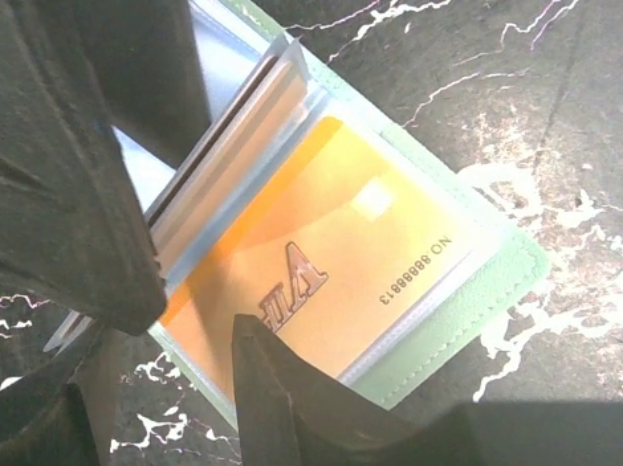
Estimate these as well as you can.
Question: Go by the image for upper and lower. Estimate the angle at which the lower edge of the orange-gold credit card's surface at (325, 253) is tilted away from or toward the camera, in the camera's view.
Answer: away from the camera by 5°

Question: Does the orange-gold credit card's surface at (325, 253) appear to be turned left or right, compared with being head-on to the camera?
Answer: left

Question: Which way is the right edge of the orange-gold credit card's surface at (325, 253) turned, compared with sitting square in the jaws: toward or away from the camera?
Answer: toward the camera

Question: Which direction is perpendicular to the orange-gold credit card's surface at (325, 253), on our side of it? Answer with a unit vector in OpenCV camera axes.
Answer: x=-0.20, y=0.06, z=-0.98

